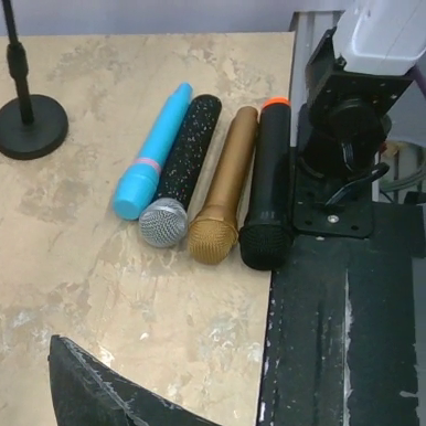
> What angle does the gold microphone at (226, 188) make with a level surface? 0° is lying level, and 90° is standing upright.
5 degrees
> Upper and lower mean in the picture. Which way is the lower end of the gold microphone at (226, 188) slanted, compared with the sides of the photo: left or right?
left
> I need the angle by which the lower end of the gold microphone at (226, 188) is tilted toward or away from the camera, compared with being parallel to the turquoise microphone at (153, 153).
1 degree toward
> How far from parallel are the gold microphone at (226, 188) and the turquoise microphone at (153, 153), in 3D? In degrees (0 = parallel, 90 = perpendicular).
3 degrees
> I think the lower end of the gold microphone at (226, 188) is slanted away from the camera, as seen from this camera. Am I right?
no
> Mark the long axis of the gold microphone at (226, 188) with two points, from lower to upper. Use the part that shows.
(206, 263) and (248, 107)
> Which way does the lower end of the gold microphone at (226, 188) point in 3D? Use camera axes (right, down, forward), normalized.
(-0.16, 0.69, -0.70)
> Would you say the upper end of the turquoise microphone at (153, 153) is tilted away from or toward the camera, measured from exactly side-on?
away
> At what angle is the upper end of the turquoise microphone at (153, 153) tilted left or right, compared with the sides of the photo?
25 degrees right
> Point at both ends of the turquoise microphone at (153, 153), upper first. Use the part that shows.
(187, 83) and (122, 218)
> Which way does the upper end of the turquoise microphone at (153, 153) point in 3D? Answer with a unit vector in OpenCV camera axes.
(0.21, -0.69, 0.69)
